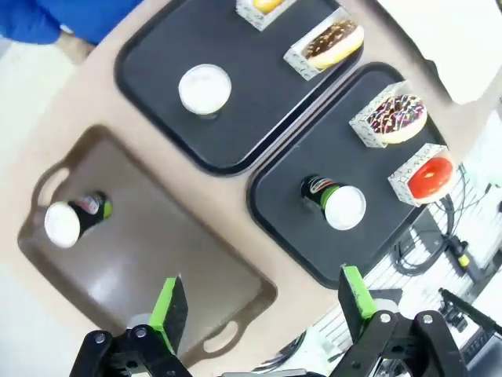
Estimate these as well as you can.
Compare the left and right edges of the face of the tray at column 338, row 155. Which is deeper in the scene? right
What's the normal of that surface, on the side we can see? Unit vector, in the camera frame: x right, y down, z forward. [0.11, 0.17, -0.98]
